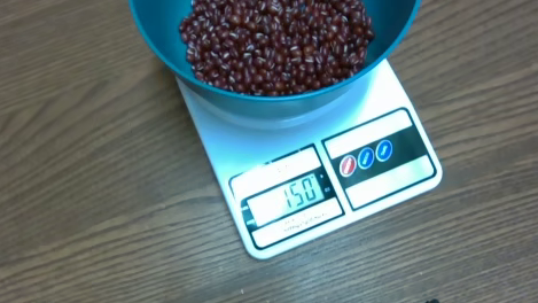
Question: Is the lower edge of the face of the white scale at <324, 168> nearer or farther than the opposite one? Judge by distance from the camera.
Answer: nearer

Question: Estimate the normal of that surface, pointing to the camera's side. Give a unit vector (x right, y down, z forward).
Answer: [0.05, -0.23, -0.97]

